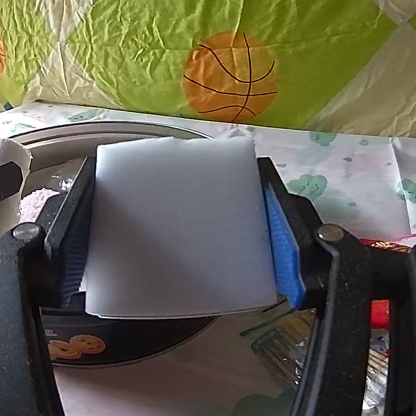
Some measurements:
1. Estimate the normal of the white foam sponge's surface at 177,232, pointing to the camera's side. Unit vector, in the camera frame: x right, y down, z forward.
x=0.03, y=-0.27, z=-0.96
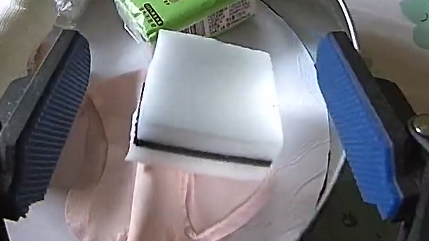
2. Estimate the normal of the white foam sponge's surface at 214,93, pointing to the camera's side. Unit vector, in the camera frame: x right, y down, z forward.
x=0.25, y=-0.56, z=-0.79
